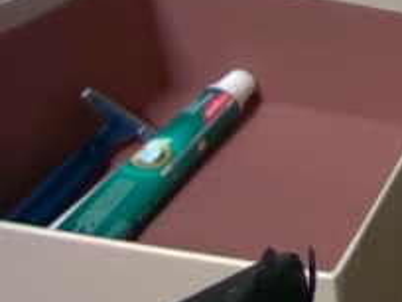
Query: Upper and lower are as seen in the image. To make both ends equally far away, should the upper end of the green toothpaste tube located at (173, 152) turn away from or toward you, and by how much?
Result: Turn it toward me by 34°.
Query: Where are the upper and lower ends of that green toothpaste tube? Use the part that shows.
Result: (249, 73) and (84, 243)
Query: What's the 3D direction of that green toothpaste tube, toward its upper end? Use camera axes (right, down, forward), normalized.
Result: x=0.50, y=-0.65, z=0.57
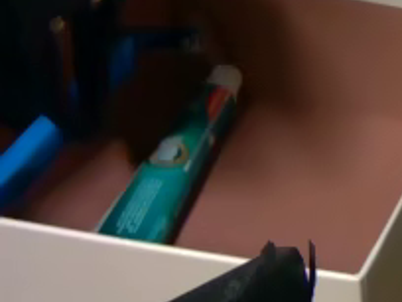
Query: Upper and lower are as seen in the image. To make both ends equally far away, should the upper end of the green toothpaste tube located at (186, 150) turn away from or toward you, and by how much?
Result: Turn it toward me by 41°.
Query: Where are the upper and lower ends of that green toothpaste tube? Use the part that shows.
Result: (236, 68) and (131, 241)
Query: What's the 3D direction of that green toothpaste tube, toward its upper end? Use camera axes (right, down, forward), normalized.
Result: x=0.32, y=-0.69, z=0.65
